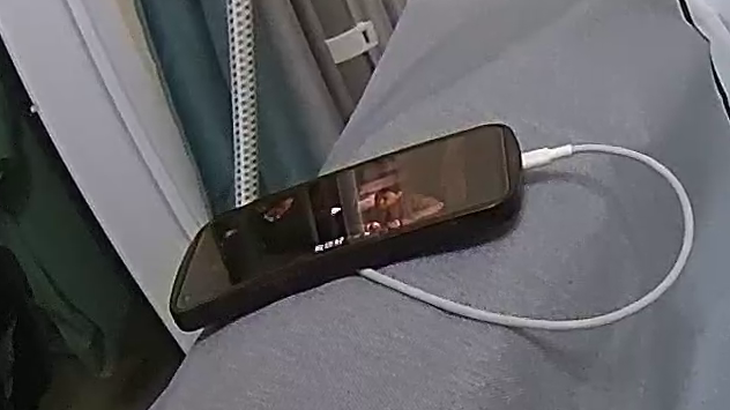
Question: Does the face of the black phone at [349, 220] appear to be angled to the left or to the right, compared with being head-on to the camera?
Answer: Left

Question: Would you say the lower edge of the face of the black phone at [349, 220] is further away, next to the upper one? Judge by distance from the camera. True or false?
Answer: False

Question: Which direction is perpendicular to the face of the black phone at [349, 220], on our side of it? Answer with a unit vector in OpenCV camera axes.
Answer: (-0.34, -0.81, -0.48)

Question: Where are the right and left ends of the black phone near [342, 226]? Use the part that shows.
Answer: [523, 162] and [168, 303]

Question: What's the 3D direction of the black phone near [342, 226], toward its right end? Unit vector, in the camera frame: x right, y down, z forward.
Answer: (0.94, -0.31, -0.15)

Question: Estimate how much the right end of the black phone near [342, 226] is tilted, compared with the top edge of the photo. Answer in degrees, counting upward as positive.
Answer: 22

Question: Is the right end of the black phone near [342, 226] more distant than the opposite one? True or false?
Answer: False

